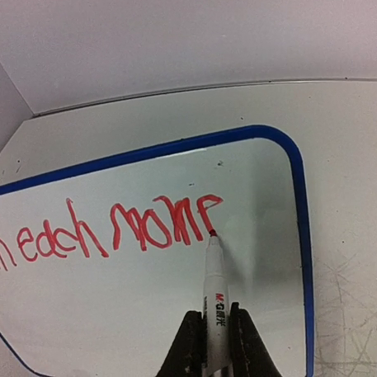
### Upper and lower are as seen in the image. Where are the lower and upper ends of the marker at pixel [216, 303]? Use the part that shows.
[218, 376] and [214, 230]

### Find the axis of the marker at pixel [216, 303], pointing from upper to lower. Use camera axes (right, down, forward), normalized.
(-0.07, 0.29, -0.95)

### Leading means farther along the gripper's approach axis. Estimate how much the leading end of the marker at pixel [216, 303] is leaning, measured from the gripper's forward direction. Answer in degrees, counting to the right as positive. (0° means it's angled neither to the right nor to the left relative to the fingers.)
-1

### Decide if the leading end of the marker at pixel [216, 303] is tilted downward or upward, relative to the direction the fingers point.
Down

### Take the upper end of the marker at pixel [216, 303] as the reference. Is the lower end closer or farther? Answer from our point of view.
Closer

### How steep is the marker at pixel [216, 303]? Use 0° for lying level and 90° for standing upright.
34°

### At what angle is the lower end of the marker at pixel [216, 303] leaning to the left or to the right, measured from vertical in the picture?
Right by 2°

